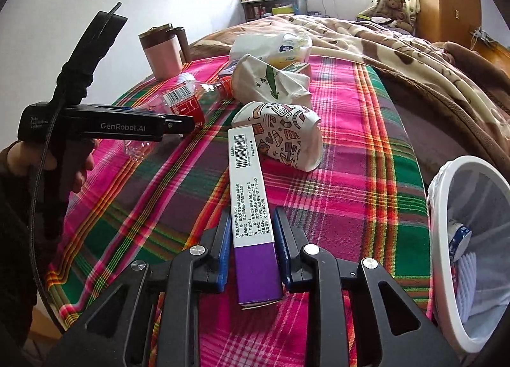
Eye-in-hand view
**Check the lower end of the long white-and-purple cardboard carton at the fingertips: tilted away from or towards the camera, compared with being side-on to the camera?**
towards

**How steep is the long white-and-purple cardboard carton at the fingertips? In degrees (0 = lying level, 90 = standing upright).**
3 degrees

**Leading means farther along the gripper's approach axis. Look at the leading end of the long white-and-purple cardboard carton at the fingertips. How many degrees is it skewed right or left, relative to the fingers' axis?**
left by 6 degrees

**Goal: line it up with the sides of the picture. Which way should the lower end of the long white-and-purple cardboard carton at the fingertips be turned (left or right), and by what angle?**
turn it left by 7 degrees

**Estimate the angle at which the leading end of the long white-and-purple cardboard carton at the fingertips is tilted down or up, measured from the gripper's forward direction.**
up by 29 degrees

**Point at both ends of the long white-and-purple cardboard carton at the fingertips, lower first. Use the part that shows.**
column 261, row 304 and column 240, row 127

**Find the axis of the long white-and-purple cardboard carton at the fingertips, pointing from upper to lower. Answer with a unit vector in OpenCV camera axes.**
x=0.11, y=0.76, z=-0.64

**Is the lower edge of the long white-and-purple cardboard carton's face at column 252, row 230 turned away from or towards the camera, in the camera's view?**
towards

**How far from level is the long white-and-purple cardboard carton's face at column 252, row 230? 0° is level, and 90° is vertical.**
4 degrees

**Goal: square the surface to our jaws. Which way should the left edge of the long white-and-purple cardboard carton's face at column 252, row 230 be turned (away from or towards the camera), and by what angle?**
turn it towards the camera by 7 degrees

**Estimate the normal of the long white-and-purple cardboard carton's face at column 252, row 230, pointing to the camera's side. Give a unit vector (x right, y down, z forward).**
x=-0.09, y=-0.64, z=-0.77

